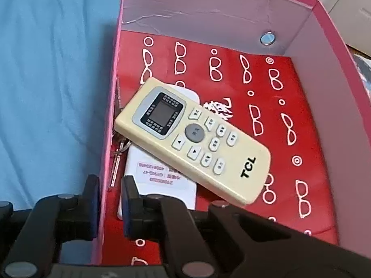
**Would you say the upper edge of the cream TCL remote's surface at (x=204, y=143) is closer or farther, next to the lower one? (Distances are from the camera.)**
farther

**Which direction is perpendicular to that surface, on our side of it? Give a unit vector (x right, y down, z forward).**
x=0.30, y=-0.46, z=-0.84

